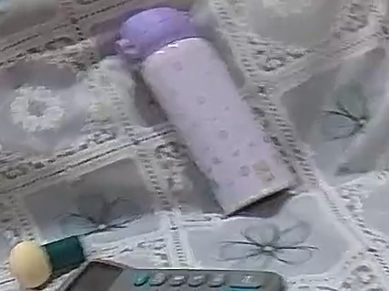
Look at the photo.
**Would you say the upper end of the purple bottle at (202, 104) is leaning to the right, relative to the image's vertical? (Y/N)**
N

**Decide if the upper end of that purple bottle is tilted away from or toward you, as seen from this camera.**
Away from me.

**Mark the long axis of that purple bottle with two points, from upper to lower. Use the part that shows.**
(139, 11) and (260, 201)

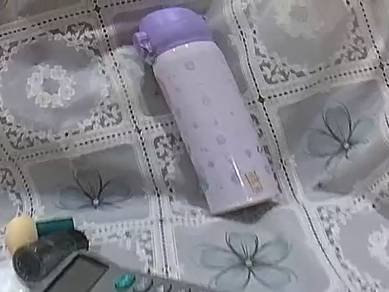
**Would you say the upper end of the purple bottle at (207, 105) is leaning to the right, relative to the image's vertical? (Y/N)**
N

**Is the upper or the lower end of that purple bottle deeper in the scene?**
The upper end.

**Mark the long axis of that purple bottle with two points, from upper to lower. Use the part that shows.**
(160, 9) and (247, 207)

